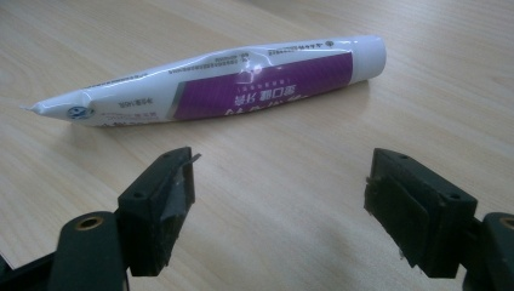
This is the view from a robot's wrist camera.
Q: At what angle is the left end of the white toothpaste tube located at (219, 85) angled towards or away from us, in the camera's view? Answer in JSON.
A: {"direction": "towards", "degrees": 5}
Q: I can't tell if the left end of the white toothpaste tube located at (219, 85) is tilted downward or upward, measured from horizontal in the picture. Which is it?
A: down
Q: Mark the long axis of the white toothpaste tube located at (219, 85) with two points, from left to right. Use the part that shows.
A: (32, 119) and (385, 56)
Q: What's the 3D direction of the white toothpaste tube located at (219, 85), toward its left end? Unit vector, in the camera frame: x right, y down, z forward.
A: (-0.96, 0.21, -0.16)
